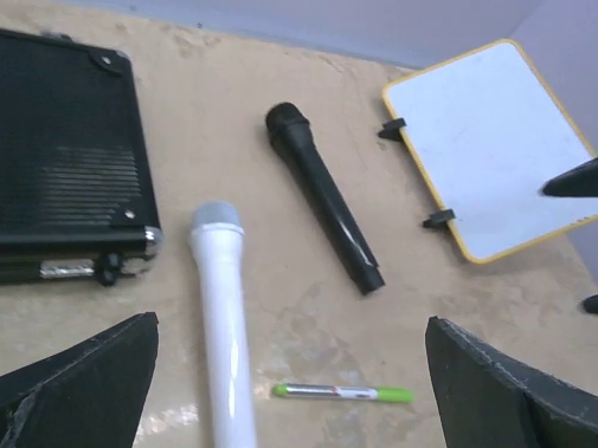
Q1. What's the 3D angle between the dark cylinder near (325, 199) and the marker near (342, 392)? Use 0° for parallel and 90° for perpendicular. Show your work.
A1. Ends: upper (273, 106); lower (375, 289)
Axis, lower to upper (right, down, forward): x=-0.46, y=-0.85, z=0.26
Other ends: right (412, 395); left (272, 389)
Other axis, left to right: x=0.90, y=0.19, z=0.38
Result: 61 deg

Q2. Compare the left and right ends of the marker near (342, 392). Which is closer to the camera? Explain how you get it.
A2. Ends: right (412, 395); left (272, 389)
Axis, left to right (right, down, forward): x=0.90, y=0.19, z=0.38
Result: the left end

